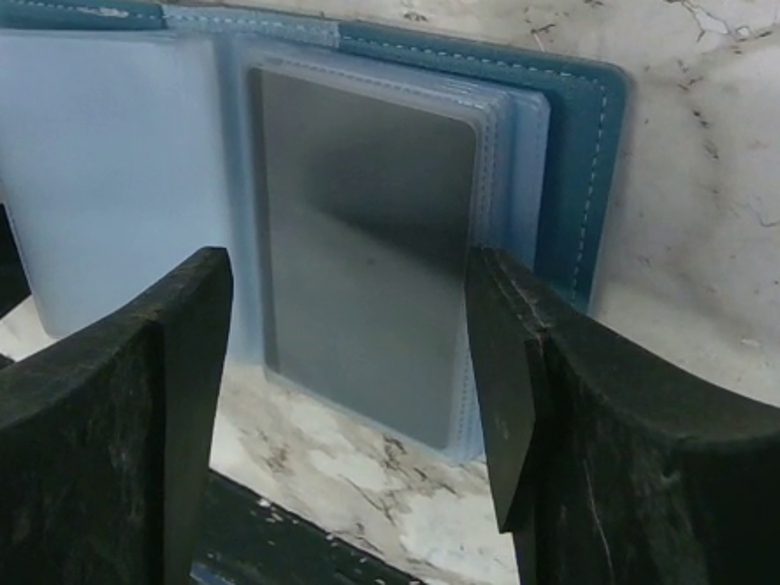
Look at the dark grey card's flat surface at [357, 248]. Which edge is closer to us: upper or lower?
upper
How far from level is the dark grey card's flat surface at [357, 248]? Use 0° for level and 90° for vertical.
2°
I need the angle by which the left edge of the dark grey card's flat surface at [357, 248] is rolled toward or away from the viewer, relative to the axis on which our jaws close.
29° away
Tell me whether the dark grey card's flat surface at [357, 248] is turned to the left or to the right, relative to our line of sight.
left
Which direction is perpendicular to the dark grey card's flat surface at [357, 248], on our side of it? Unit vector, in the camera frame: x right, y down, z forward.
(-0.48, 0.52, -0.71)
